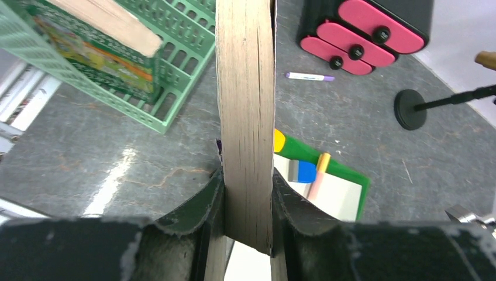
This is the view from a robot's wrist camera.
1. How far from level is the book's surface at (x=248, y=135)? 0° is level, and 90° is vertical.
42°.
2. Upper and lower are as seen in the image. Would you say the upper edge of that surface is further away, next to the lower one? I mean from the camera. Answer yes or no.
No.
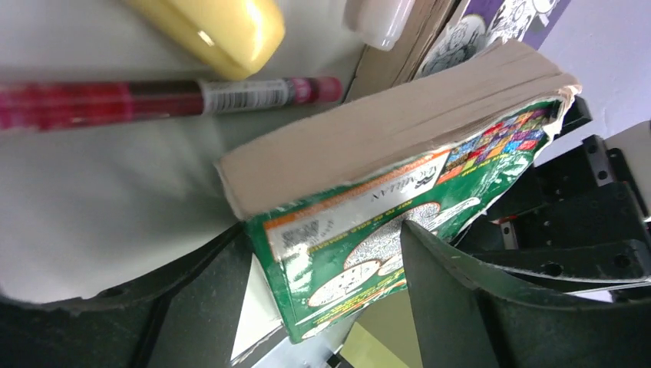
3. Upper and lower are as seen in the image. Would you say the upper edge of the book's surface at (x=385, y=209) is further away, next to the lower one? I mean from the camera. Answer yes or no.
No.
